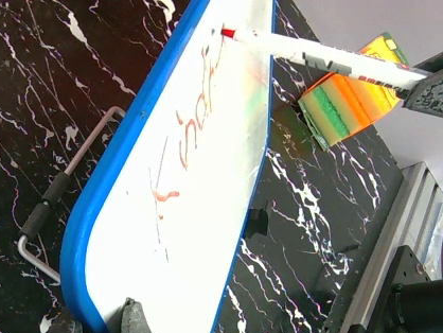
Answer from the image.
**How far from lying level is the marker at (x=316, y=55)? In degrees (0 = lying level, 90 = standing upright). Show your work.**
Ends: right (x=424, y=83); left (x=221, y=30)
Axis, left to right (right, down, forward): (0.95, 0.31, 0.11)
Up: (0.70, -0.40, -0.59)
Result: 28 degrees.

